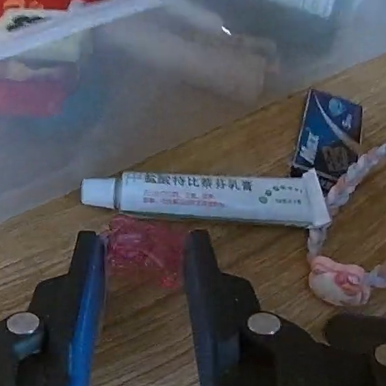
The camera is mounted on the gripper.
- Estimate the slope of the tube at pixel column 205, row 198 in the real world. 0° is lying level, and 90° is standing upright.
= 0°.
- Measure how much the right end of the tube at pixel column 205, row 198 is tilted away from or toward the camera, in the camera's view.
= 5° away from the camera.
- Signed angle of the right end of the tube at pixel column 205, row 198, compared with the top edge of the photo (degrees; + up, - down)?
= -4
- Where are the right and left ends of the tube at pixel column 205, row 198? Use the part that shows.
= column 330, row 204 and column 81, row 188
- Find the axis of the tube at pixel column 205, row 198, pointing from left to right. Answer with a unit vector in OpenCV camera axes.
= x=1.00, y=0.07, z=0.05
